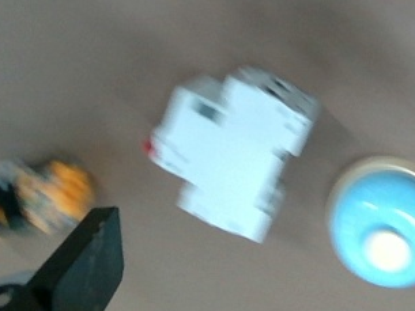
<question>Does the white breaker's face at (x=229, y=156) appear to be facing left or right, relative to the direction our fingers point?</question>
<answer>left</answer>
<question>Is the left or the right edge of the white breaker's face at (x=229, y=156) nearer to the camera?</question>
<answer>right</answer>
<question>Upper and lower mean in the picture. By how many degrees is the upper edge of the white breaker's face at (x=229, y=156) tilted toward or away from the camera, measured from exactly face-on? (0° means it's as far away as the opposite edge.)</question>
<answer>20 deg toward</answer>
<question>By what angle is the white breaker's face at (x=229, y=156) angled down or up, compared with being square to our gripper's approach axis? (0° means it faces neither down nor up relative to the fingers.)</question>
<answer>1 deg up</answer>
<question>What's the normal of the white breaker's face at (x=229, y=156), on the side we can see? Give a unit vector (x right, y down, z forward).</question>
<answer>x=-0.36, y=0.32, z=-0.88</answer>
